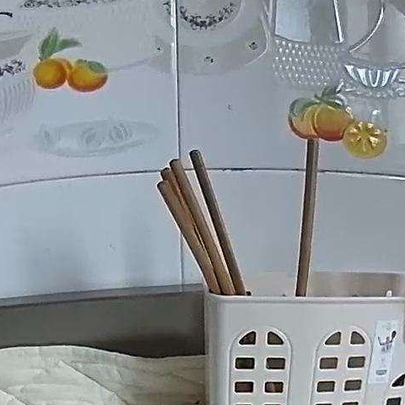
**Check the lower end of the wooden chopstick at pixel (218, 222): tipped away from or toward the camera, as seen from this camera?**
away

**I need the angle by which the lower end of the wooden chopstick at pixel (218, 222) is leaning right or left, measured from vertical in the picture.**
18 degrees right

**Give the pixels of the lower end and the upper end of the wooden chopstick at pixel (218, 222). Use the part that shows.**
(241, 295) and (194, 150)

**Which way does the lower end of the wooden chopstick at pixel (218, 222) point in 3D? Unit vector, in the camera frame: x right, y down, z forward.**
x=0.31, y=0.94, z=0.11

